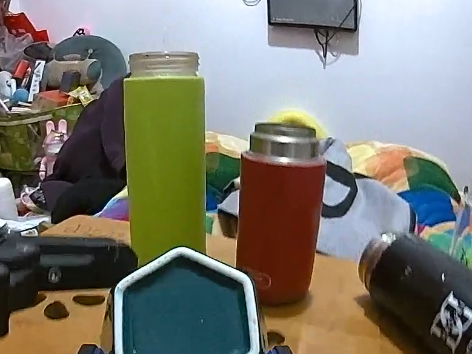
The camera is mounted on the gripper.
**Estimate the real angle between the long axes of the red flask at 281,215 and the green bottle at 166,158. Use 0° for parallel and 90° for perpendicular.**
3 degrees

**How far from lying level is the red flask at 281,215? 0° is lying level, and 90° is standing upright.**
87 degrees

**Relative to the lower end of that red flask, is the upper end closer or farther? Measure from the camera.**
closer

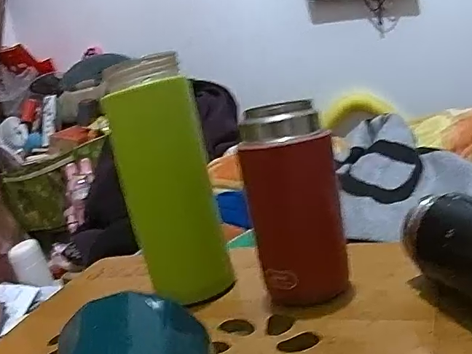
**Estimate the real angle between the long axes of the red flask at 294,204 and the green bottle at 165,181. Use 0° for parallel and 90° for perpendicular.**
3 degrees

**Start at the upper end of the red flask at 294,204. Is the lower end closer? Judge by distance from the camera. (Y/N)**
N

